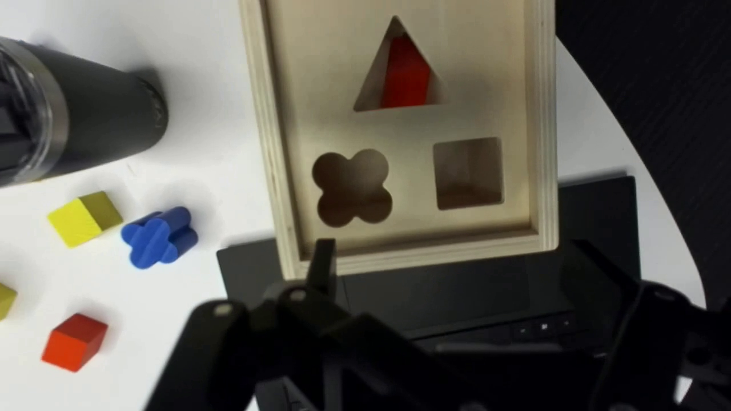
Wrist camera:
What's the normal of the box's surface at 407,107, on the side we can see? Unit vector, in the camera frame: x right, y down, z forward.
[0.05, 0.20, -0.98]
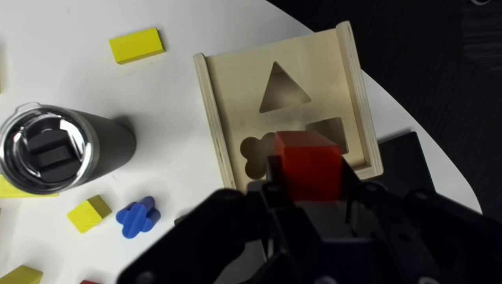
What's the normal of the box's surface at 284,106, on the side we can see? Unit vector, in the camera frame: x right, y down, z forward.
[0.12, 0.01, -0.99]
